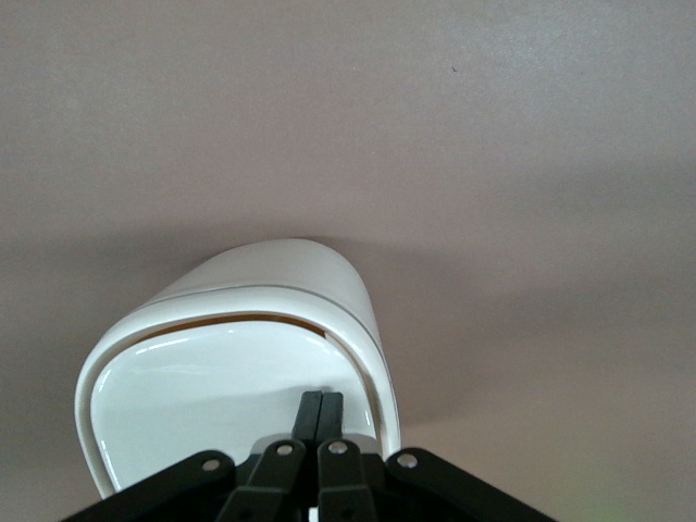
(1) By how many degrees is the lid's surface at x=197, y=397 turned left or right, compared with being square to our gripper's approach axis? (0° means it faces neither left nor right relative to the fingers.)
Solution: 0°
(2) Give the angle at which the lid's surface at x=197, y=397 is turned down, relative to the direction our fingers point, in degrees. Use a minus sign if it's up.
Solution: 10
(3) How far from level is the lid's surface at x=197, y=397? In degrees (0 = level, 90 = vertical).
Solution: 2°
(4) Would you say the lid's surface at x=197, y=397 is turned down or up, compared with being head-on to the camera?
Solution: down
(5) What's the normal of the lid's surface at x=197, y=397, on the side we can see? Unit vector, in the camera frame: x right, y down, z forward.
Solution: x=-0.02, y=0.30, z=-0.96
